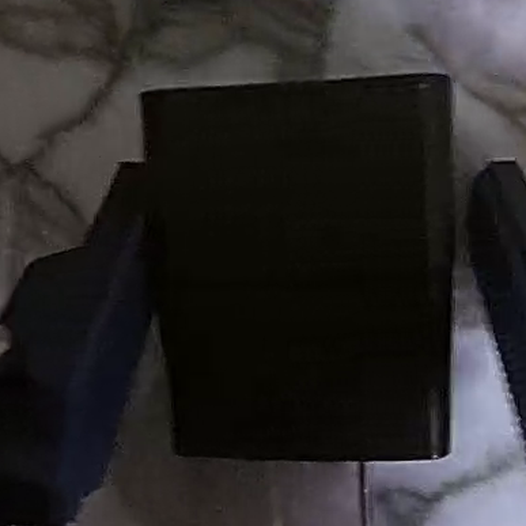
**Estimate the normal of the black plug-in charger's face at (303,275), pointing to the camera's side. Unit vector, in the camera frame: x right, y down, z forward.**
x=-0.17, y=0.33, z=-0.93

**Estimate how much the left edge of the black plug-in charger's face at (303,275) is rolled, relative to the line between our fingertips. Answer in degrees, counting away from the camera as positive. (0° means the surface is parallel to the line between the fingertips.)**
7

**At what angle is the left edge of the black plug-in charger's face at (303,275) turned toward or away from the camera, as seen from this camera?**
8 deg away

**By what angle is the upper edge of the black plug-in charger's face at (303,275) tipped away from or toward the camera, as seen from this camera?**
20 deg toward

